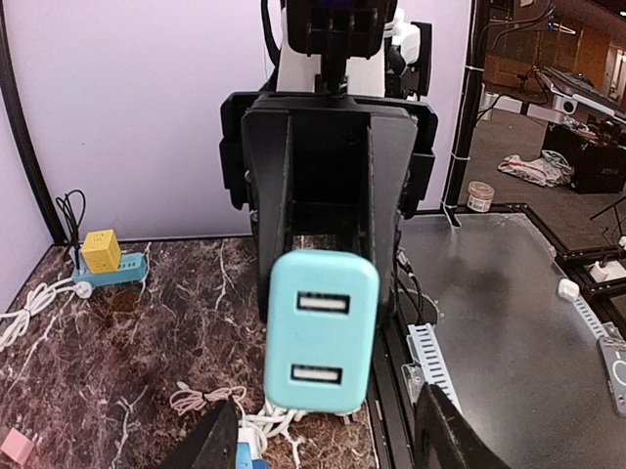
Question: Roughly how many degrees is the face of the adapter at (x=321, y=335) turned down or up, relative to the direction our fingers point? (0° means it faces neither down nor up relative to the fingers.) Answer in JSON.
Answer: {"direction": "up", "degrees": 27}

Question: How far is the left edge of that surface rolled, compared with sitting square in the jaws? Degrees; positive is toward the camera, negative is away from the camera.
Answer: -3

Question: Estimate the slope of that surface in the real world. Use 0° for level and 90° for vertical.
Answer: 51°

